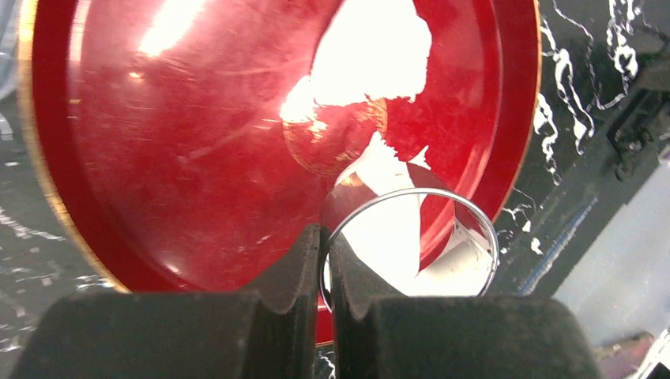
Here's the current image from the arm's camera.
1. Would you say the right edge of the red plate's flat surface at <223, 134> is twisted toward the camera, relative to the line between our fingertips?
No
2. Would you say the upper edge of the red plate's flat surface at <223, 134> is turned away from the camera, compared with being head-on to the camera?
No
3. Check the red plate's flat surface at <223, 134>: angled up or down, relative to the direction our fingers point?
Up
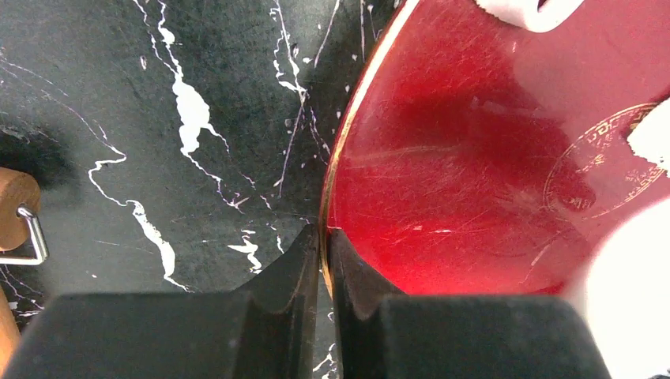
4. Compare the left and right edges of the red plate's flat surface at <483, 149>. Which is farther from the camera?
Right
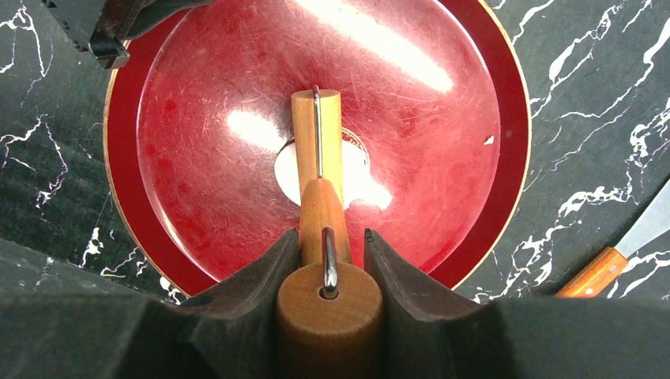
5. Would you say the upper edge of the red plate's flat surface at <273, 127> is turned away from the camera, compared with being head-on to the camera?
No
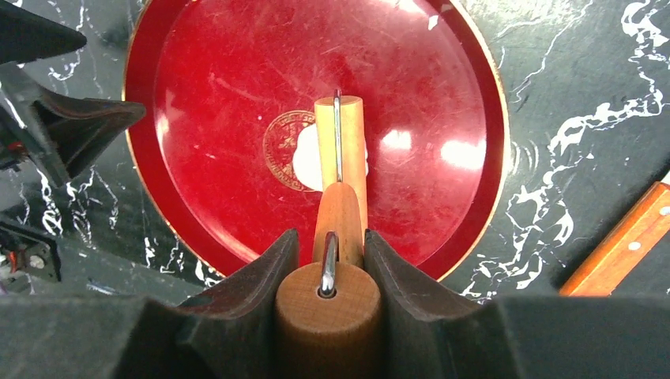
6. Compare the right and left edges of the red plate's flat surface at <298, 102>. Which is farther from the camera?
Left
